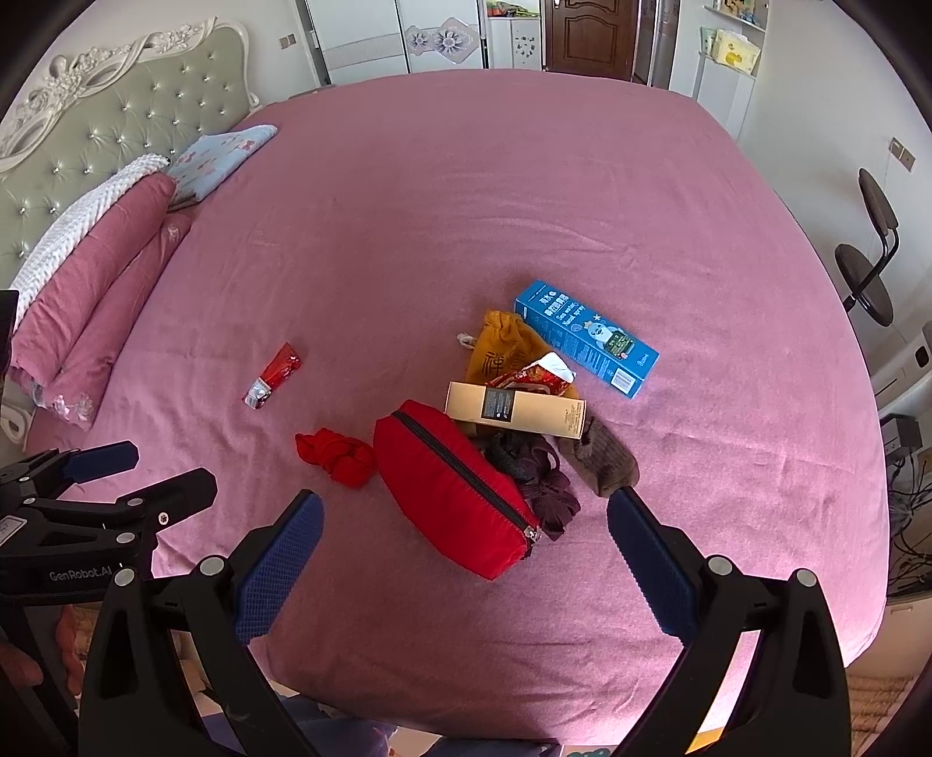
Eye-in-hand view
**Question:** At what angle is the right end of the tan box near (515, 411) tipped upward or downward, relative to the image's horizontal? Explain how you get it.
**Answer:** Ends: right (584, 421); left (446, 400)
Result: Downward by 9°

